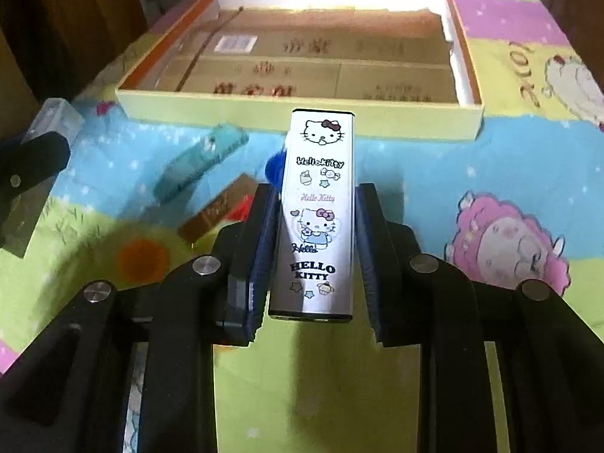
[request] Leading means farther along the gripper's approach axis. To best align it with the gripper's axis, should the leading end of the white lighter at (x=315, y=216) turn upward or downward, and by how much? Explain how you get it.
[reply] Ends: upper (x=322, y=110); lower (x=308, y=320)
Axis, lower to upper (right, down, forward): [0.08, -0.94, 0.34]
Fingers: [0.04, -0.57, 0.82]
Result: turn it 36 degrees down
